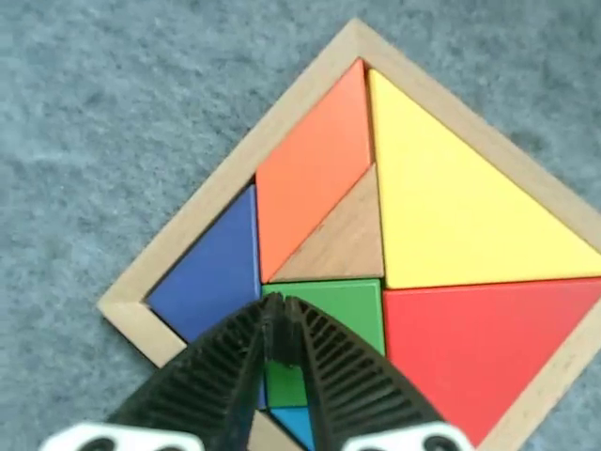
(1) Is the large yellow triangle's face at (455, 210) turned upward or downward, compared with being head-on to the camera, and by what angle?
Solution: Up by 9 degrees
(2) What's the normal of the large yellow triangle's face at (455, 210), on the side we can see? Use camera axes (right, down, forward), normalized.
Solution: x=-0.03, y=-0.12, z=-0.99
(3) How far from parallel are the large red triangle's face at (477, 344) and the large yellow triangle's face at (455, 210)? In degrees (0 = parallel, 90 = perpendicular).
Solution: 1 degree
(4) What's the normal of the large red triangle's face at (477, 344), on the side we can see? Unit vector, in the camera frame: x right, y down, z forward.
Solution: x=-0.02, y=-0.10, z=-0.99
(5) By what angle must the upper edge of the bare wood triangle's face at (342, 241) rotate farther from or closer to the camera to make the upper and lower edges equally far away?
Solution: Turn it closer to the camera by 4 degrees
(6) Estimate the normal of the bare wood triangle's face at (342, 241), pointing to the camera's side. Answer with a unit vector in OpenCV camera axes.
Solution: x=-0.06, y=-0.11, z=-0.99
